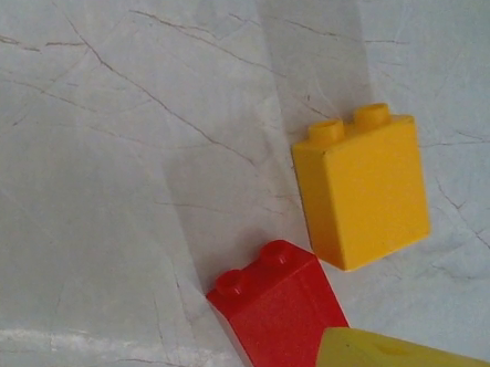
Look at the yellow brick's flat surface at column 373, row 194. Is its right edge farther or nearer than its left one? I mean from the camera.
Farther
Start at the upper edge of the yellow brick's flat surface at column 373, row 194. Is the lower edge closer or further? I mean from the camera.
Further
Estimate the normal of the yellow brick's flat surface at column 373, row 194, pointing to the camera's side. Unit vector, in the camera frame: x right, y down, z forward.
(0.48, 0.15, -0.86)
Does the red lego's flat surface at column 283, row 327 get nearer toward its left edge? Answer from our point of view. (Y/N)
Y
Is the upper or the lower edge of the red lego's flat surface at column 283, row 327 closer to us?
Upper
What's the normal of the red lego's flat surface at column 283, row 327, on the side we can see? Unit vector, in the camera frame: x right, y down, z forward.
(0.47, 0.15, -0.87)
